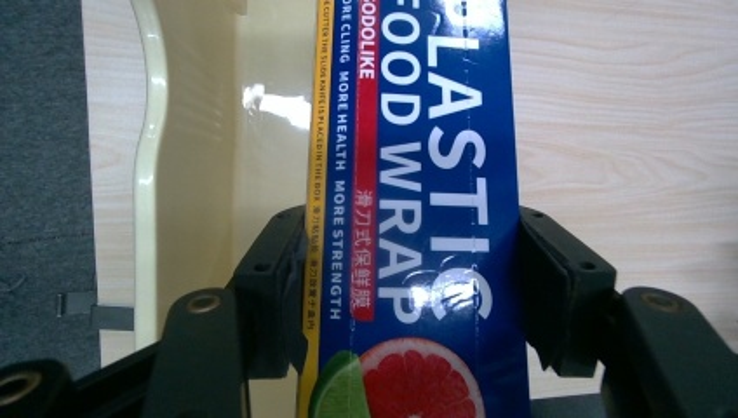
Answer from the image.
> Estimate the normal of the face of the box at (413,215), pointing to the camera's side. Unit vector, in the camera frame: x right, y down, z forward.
x=0.08, y=-0.21, z=-0.97
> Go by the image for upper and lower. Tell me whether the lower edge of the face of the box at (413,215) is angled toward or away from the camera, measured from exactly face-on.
toward
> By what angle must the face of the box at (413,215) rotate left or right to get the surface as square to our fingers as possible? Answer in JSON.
{"turn": "left", "degrees": 5}
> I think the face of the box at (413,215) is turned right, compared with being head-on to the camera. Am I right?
yes
